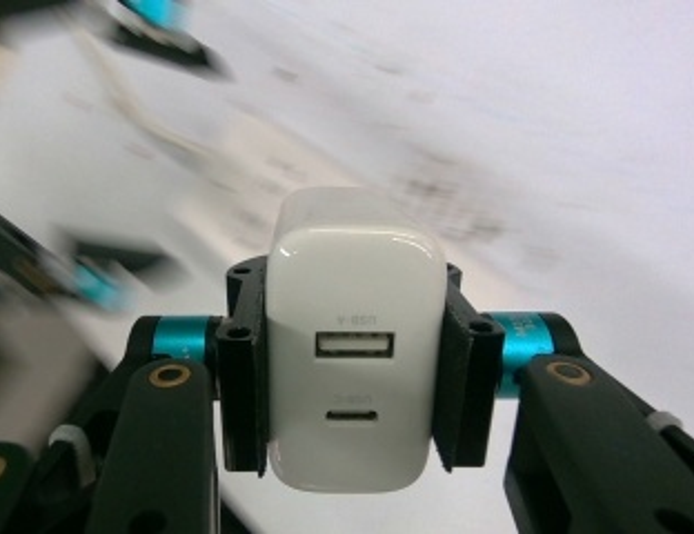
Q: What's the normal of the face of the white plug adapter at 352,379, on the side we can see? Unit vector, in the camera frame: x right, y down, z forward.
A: x=0.10, y=0.25, z=-0.96
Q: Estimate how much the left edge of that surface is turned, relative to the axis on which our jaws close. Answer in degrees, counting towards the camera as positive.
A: -1
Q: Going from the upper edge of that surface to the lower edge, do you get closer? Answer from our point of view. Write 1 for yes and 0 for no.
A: 0
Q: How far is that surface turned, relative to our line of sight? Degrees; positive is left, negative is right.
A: -7
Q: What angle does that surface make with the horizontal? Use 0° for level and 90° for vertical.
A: 31 degrees.
